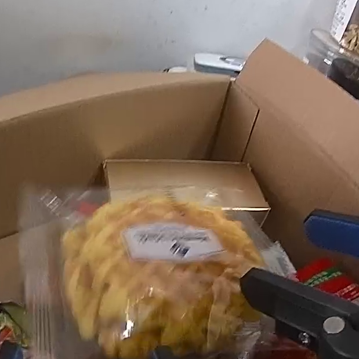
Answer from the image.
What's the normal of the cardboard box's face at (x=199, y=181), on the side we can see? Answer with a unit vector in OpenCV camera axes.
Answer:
[0.18, -0.74, -0.65]
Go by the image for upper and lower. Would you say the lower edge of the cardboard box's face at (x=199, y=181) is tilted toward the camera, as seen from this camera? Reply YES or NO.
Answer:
YES
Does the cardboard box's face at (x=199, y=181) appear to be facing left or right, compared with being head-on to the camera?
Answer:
Right
